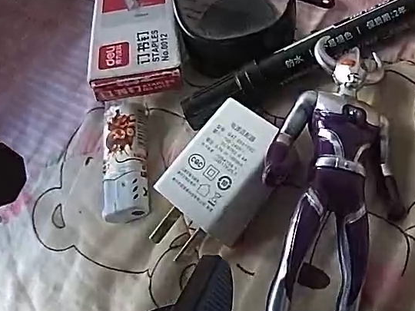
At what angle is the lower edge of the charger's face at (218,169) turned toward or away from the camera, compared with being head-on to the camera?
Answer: Toward by 21 degrees
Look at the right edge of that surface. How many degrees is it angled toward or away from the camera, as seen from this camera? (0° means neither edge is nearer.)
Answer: Toward by 21 degrees
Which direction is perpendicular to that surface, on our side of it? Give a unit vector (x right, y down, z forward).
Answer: (-0.35, -0.37, -0.86)
